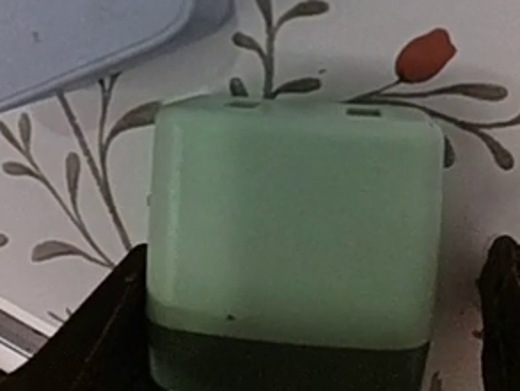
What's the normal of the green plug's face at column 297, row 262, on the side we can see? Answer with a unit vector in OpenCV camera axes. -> x=-0.13, y=0.24, z=-0.96
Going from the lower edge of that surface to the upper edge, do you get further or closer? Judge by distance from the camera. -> closer
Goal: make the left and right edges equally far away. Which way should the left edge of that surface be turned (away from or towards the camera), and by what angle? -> turn it 4 deg towards the camera
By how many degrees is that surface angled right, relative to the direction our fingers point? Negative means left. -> -2
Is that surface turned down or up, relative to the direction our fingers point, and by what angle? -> 33 deg up
